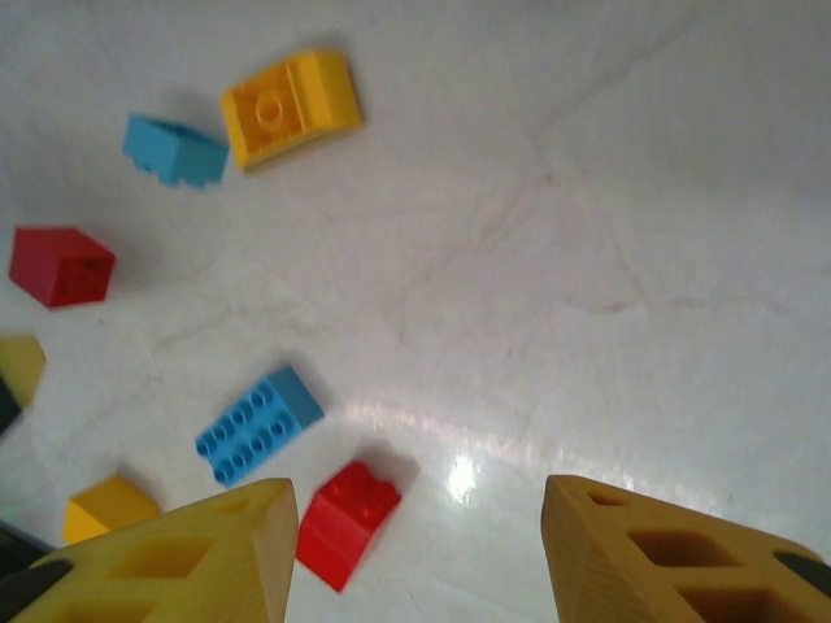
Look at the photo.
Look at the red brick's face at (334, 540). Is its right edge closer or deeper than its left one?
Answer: Closer
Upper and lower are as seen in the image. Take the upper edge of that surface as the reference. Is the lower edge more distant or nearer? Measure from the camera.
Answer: More distant
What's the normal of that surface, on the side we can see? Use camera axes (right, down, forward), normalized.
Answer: x=-0.37, y=0.16, z=-0.91
